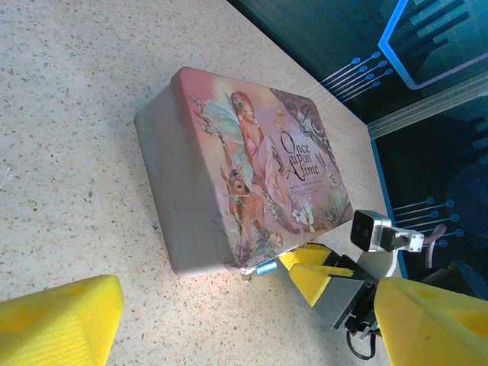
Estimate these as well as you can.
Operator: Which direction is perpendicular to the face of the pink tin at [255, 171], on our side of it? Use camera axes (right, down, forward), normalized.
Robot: (0.71, -0.31, -0.64)
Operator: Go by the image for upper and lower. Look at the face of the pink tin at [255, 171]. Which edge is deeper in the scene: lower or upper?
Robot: upper
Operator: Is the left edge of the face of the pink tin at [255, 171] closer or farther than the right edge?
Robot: closer
